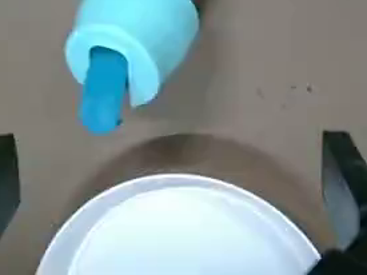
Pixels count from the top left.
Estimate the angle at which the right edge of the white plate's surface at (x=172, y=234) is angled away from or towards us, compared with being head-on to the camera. 14° towards
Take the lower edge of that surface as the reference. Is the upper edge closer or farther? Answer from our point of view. Closer
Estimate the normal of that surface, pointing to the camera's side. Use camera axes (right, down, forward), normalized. (-0.20, 0.26, -0.94)
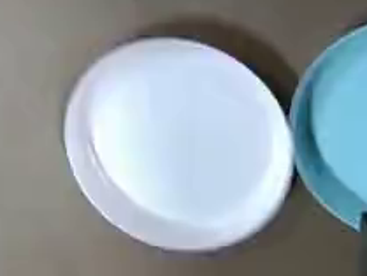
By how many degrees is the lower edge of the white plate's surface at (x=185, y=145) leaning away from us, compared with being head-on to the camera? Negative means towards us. 30
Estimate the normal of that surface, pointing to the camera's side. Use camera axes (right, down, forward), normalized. (-0.23, 0.47, -0.85)
